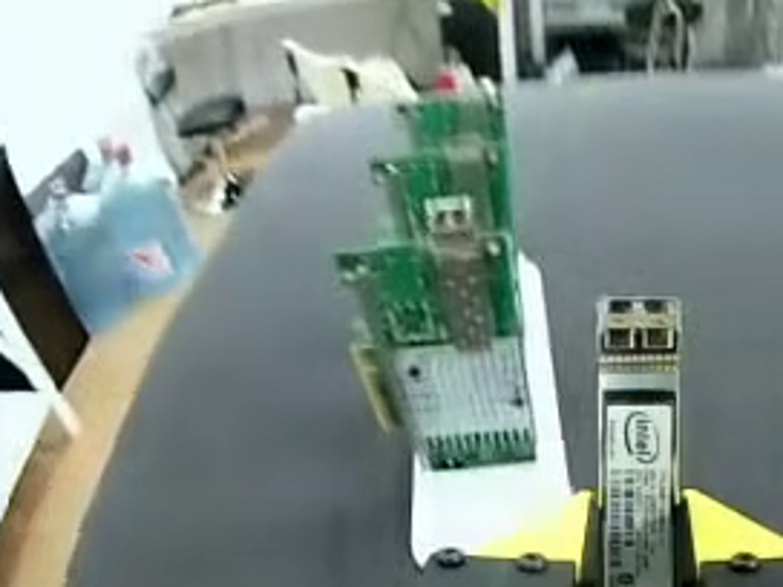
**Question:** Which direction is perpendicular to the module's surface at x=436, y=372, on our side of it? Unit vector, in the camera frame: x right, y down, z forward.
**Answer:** x=-0.12, y=0.55, z=-0.83

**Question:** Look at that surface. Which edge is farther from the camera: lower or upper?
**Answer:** Lower.

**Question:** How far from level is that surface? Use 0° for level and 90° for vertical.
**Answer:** 85 deg.

